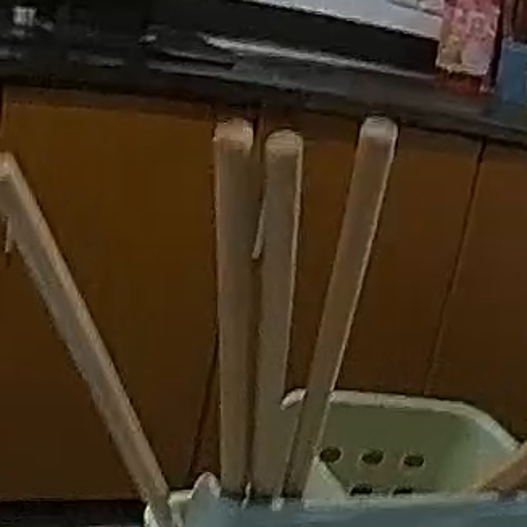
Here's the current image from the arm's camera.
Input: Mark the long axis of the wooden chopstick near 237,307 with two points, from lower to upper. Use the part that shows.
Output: 232,495 and 235,120
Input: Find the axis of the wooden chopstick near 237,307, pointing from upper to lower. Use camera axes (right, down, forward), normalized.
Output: x=-0.03, y=0.71, z=0.70
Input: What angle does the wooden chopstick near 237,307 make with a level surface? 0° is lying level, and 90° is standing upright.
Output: 59 deg
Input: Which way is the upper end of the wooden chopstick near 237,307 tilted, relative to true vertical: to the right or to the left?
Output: Left
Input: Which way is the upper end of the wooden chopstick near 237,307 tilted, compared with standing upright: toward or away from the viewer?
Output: Toward
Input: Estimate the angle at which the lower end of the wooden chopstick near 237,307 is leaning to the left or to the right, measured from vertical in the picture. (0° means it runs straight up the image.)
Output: 0 deg
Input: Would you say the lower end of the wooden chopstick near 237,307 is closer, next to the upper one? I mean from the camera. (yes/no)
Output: No
